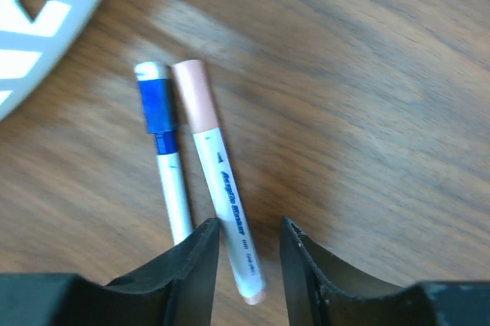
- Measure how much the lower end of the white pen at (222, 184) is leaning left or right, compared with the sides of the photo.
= 17° right
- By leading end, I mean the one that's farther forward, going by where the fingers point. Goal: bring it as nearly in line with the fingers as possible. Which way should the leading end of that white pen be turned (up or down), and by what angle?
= turn it 56° down
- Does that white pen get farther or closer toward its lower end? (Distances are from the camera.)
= farther
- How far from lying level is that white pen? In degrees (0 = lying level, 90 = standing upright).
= 0°
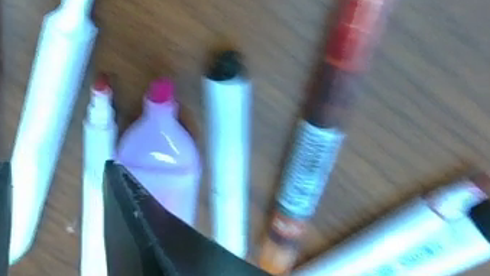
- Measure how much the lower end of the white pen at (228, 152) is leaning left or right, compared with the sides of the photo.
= 1° right
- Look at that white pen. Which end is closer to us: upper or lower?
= upper
